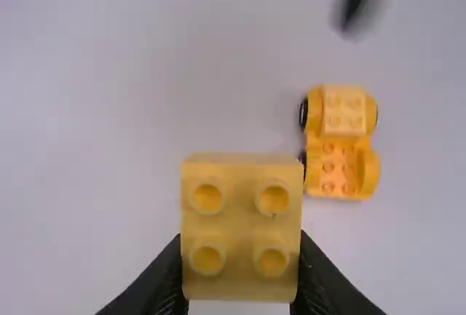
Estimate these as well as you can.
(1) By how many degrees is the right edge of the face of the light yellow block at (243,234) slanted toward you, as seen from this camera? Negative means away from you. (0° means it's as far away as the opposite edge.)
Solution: 3
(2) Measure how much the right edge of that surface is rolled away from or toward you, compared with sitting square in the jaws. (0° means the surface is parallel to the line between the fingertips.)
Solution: Toward by 4°
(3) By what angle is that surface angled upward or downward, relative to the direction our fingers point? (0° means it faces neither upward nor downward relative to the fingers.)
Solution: Up by 20°
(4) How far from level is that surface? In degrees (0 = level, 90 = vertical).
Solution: 22°
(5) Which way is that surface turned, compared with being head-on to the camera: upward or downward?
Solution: Down
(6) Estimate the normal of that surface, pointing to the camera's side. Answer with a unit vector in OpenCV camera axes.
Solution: (-0.09, 0.16, -0.98)
